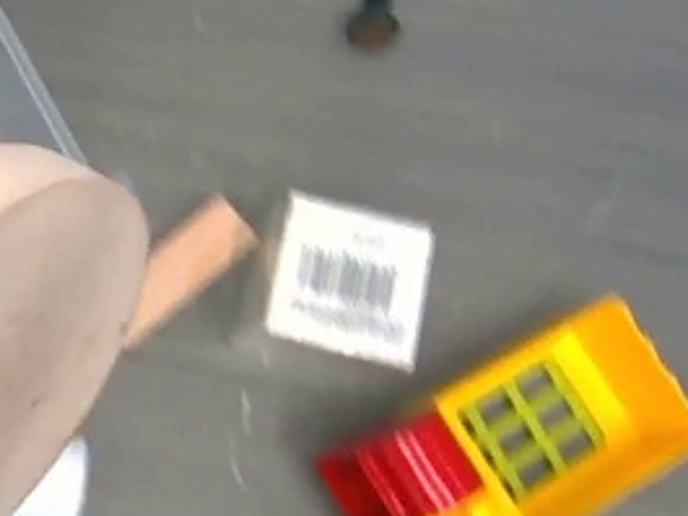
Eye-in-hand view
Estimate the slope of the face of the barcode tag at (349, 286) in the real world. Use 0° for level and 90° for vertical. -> 0 degrees.
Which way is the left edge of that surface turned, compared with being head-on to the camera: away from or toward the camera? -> Toward.
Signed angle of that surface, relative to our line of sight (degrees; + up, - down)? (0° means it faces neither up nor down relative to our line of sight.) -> 12
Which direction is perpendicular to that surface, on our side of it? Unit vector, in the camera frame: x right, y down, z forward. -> x=0.37, y=-0.21, z=-0.90
